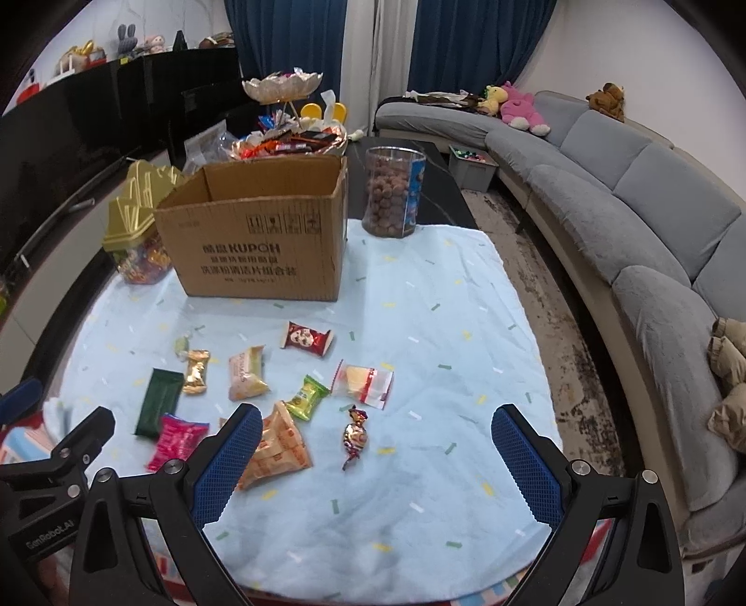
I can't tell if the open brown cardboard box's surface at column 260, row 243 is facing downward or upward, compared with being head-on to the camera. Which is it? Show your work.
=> Normal (right, down, forward): x=-0.02, y=0.74, z=-0.68
Result: down
